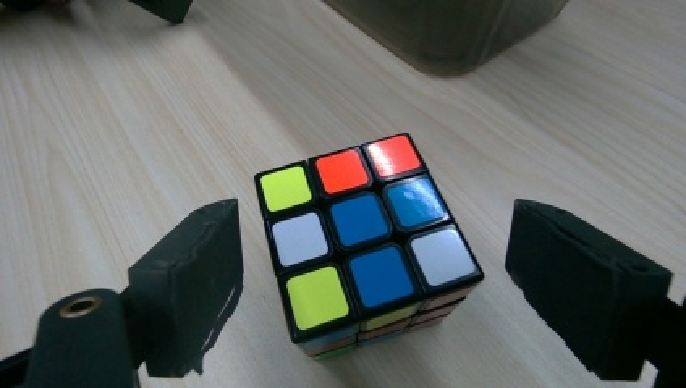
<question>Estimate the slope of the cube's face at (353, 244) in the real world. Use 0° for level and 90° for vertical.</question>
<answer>1 deg</answer>
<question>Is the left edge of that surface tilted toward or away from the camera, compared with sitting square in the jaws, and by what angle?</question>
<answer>4 deg away</answer>
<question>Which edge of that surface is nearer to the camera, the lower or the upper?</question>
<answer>lower</answer>
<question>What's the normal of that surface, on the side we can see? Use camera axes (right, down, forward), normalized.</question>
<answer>x=-0.06, y=-0.49, z=-0.87</answer>
